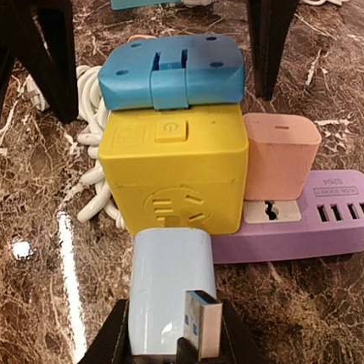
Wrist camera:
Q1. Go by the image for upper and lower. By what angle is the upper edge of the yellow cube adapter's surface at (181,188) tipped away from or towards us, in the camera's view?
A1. 47° towards.

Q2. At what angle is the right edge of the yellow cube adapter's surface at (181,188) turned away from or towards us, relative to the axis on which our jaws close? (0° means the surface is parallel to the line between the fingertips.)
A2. 1° towards.

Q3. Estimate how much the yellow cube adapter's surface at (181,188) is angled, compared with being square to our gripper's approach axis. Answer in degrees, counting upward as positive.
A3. -17

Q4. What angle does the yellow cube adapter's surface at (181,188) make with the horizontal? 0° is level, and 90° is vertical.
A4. 76°.

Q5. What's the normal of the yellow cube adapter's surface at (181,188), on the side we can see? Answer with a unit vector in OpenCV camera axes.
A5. x=0.01, y=0.71, z=-0.70

